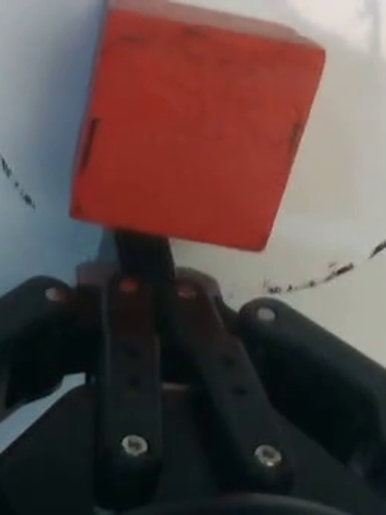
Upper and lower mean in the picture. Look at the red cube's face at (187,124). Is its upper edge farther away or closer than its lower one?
closer
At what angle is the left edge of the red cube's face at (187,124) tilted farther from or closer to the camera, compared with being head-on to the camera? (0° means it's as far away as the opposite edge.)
closer by 4 degrees
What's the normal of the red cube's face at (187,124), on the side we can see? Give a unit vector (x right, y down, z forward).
[0.07, 0.33, -0.94]
